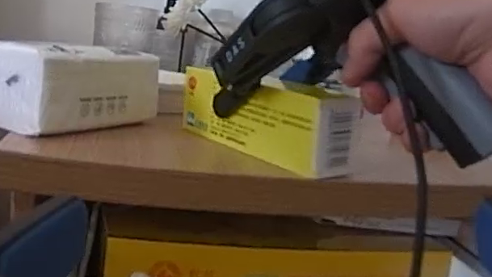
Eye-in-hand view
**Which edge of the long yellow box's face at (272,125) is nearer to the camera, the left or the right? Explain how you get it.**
Normal (right, down, forward): [-0.73, 0.14, -0.67]
Result: right

